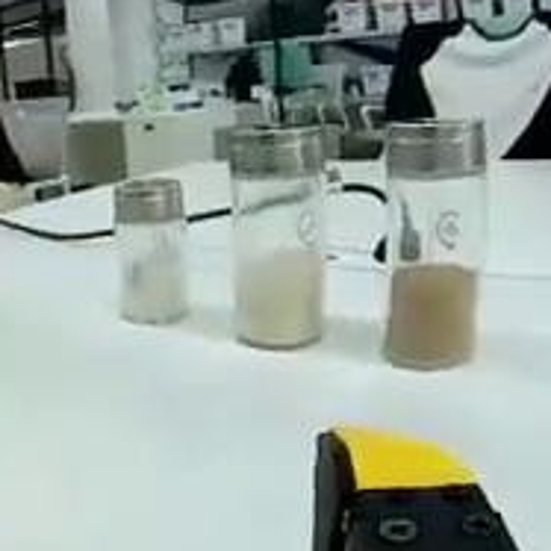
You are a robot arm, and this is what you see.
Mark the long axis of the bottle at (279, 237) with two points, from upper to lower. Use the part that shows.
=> (273, 126) and (280, 349)
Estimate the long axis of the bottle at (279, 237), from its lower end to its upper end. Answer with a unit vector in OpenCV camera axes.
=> (-0.03, -0.96, -0.27)
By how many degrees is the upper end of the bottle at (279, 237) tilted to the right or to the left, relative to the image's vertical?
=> 2° left
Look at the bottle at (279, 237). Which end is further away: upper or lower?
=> Lower
